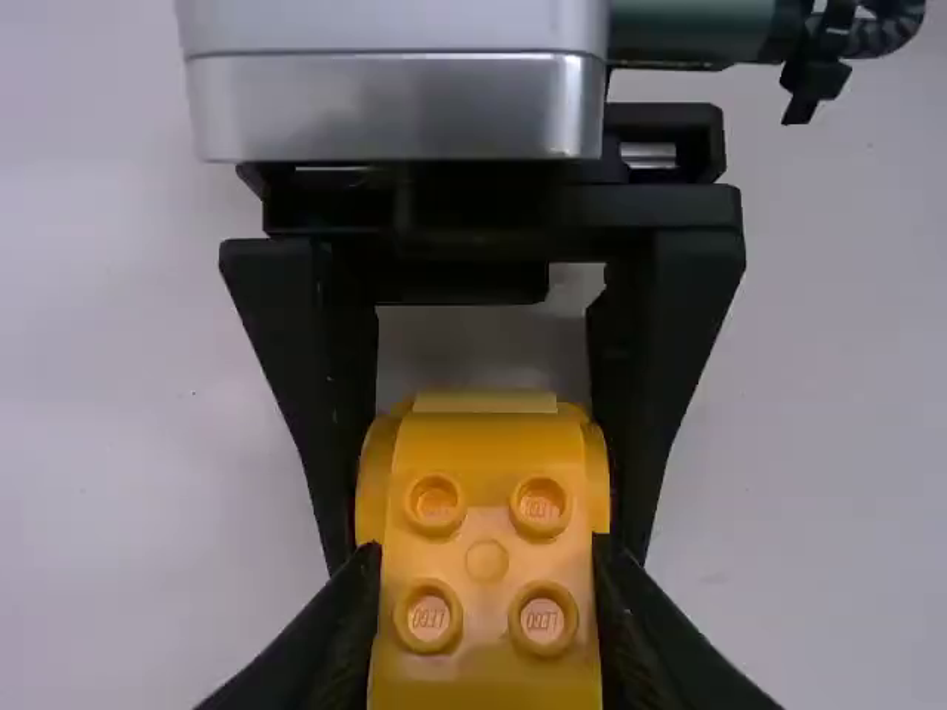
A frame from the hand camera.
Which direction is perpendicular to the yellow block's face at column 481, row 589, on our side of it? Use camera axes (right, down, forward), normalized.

x=-0.04, y=-0.49, z=-0.87

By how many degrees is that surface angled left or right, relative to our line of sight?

Left by 2°

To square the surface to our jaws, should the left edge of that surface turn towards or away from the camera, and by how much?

Turn it towards the camera by 1°

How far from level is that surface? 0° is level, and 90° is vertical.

3°

